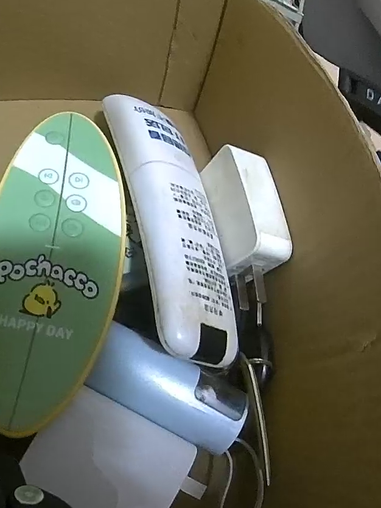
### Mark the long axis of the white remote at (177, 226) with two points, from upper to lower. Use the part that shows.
(126, 89) and (202, 370)

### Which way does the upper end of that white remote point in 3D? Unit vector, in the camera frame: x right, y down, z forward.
x=-0.20, y=-0.86, z=0.47

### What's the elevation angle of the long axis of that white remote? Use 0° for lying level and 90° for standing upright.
3°

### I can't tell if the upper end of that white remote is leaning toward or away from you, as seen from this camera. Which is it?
away

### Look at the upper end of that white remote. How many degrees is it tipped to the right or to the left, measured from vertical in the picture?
left by 15°

